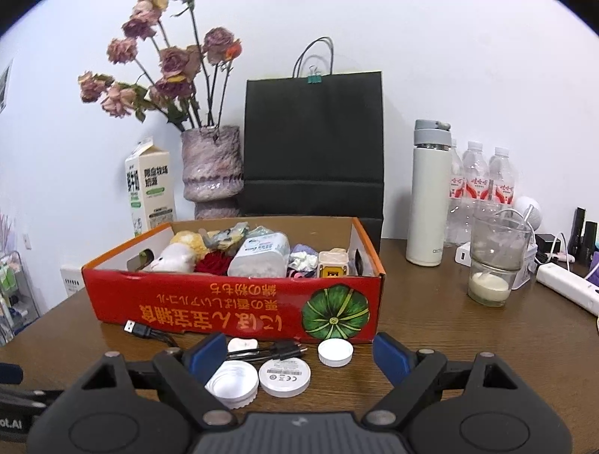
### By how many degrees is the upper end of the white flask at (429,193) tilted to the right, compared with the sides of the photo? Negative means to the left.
4

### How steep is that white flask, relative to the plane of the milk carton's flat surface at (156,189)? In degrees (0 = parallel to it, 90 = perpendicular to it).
1 degree

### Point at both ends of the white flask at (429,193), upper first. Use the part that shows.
(432,120) and (421,266)

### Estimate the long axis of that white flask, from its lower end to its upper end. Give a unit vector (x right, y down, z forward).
(-0.01, -0.97, -0.23)

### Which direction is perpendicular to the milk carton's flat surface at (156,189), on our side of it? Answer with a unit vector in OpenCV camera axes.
(0.83, 0.10, -0.55)

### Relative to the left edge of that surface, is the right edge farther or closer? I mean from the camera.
farther

